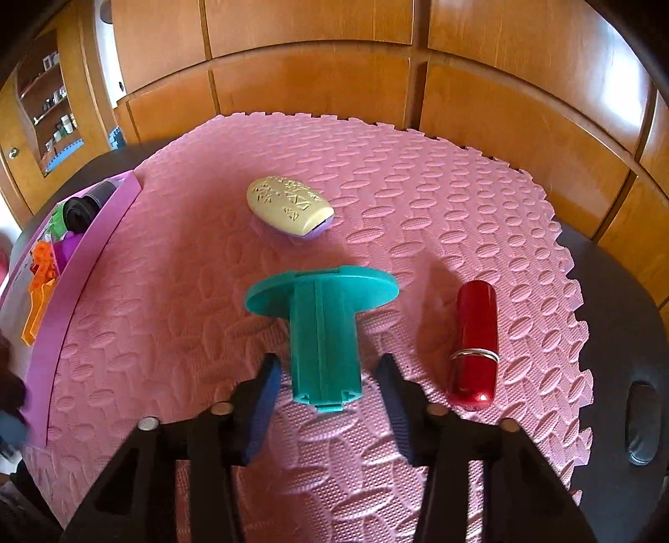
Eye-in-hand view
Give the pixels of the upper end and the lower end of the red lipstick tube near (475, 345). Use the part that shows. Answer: (475, 280) and (469, 410)
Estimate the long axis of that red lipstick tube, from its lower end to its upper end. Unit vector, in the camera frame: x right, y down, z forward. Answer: (0.31, -0.73, 0.61)
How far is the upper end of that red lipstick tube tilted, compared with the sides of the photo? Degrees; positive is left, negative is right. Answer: -3
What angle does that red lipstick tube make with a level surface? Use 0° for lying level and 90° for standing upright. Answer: 1 degree
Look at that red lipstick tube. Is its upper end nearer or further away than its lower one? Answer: further away
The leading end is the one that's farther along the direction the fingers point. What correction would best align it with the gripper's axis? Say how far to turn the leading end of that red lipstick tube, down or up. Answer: turn it down by 40 degrees
